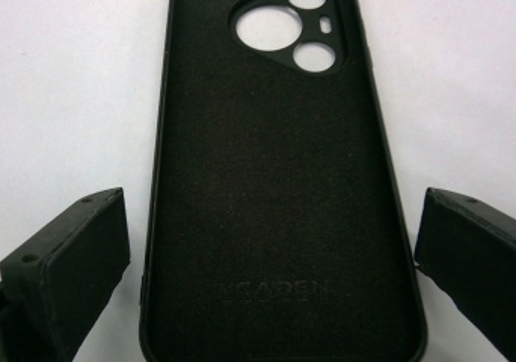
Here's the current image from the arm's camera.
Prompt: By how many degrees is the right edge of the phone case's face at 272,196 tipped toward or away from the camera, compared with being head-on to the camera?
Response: Away by 4 degrees.

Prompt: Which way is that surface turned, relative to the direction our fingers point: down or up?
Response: Up.

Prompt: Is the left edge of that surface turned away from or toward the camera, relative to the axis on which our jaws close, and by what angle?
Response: Away by 2 degrees.

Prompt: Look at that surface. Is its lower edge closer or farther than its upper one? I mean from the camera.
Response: Closer.

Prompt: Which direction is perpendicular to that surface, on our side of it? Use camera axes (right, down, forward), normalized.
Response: [0.02, -0.37, -0.93]

